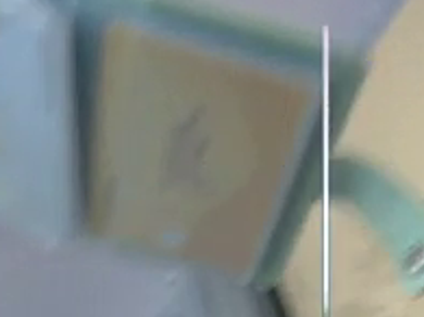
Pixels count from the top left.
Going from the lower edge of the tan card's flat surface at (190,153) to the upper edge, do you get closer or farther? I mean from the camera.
Closer
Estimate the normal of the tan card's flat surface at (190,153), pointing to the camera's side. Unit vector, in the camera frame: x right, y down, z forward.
x=-0.22, y=0.67, z=-0.71
